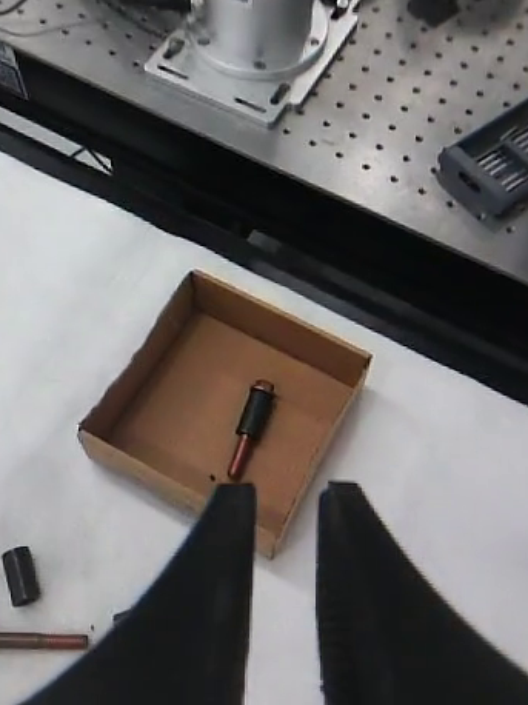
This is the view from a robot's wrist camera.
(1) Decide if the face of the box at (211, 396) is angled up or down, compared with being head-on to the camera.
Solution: up
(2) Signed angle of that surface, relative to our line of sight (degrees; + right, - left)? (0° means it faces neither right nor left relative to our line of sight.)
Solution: -4
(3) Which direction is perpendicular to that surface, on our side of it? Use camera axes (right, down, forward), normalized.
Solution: (0.00, -0.41, -0.91)
